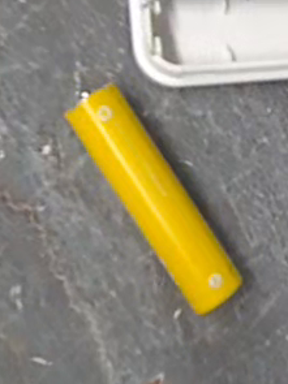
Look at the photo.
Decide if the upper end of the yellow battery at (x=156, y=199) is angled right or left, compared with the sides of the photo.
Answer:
left
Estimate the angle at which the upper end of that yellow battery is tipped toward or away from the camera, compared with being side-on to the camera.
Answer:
2 deg toward the camera
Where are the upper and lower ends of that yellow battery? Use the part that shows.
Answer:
(x=90, y=93) and (x=221, y=304)
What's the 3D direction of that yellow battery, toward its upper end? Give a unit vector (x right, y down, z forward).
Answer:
[-0.55, -0.84, -0.02]
